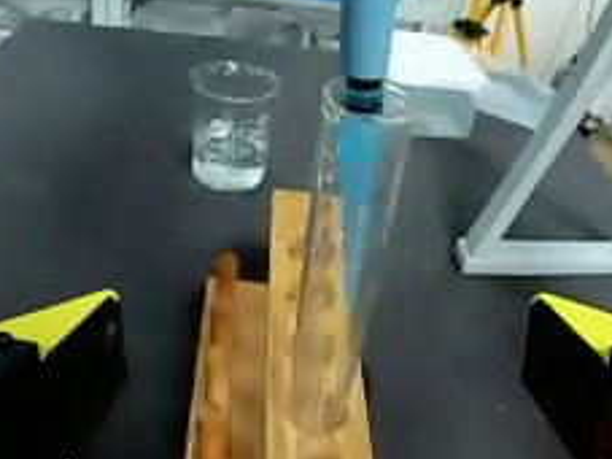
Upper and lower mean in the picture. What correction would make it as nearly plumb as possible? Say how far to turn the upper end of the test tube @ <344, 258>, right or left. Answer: Turn it right by 2 degrees.
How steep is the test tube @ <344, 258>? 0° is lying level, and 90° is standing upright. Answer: 88 degrees.
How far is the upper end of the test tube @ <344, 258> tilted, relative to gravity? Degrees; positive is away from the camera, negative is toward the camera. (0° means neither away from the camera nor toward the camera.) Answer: 0
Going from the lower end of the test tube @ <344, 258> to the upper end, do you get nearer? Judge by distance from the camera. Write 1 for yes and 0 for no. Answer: 1
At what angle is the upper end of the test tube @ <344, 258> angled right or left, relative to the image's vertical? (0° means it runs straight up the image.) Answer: Right by 11 degrees.
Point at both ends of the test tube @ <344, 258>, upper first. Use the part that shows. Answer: <376, 82> and <310, 431>
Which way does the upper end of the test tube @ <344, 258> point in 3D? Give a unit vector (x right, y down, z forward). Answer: [0.10, -0.78, -0.62]
